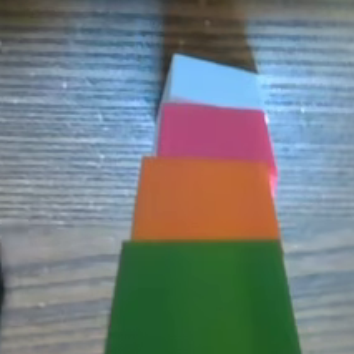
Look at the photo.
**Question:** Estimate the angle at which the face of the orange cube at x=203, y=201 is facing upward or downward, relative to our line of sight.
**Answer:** 49 degrees up

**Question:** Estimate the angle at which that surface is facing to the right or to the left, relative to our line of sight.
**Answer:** 2 degrees left

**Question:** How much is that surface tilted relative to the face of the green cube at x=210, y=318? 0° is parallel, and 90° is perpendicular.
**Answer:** 2 degrees

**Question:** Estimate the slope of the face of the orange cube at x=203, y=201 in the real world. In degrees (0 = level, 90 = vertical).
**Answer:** 87 degrees

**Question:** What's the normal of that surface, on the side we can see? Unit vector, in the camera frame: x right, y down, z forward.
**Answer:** x=-0.05, y=-0.79, z=-0.62

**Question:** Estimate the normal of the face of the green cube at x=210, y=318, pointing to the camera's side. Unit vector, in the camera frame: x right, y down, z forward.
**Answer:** x=-0.05, y=-0.76, z=-0.65

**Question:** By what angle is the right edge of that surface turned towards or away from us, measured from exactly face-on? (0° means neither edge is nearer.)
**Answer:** 1 degree towards

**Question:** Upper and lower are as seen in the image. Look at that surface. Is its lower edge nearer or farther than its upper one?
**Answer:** nearer

